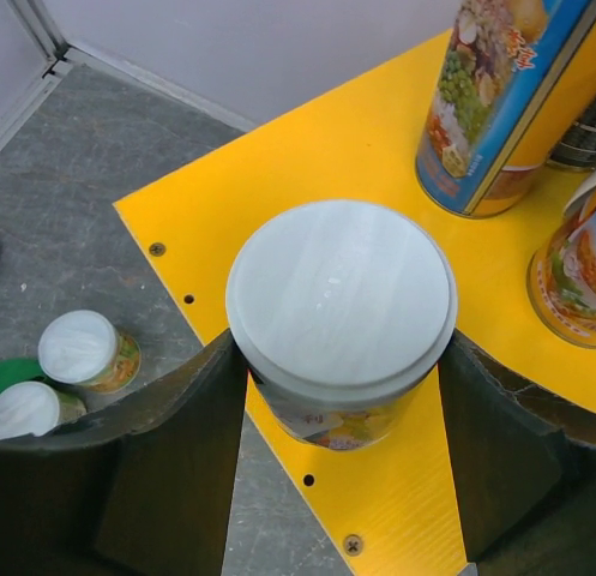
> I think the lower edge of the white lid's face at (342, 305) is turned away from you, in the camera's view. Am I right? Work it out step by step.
Normal (right, down, forward): [-0.09, -0.31, -0.95]
Result: no
